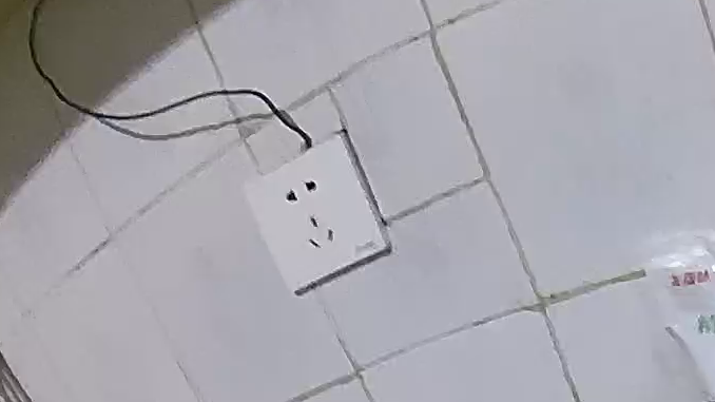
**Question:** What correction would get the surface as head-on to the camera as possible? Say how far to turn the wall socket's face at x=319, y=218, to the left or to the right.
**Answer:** turn it to the right by 29 deg

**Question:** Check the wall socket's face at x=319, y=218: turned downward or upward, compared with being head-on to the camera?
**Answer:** downward

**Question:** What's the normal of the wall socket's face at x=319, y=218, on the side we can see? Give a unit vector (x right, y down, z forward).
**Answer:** (-0.44, 0.24, -0.87)

